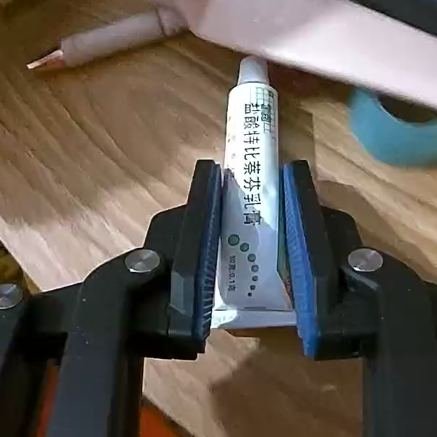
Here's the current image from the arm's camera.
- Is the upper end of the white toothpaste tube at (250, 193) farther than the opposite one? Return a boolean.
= True
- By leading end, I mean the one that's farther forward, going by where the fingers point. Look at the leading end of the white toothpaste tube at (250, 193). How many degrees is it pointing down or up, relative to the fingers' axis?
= 36° up.
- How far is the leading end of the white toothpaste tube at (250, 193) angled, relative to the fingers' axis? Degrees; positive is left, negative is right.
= 1
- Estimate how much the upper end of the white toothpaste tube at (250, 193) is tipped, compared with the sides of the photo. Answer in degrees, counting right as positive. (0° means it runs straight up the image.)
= -1
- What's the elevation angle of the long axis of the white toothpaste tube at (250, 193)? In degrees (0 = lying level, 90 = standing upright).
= 1°.
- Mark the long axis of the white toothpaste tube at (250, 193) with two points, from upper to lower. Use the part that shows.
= (248, 57) and (253, 328)
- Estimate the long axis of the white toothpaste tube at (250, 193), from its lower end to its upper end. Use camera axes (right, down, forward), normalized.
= (0.02, -0.94, 0.33)
